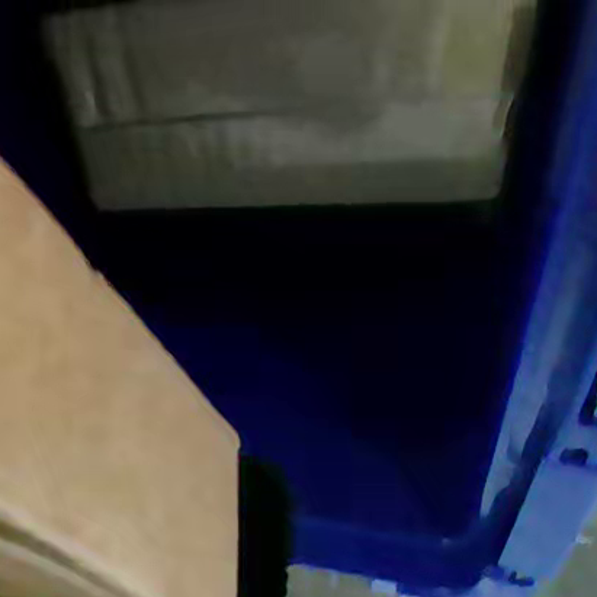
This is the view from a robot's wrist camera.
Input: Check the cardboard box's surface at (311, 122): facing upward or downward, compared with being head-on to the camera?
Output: down
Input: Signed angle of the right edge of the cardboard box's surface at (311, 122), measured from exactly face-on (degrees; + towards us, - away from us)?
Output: 10
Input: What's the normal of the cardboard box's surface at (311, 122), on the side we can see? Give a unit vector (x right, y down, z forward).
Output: [-0.16, 0.77, -0.62]
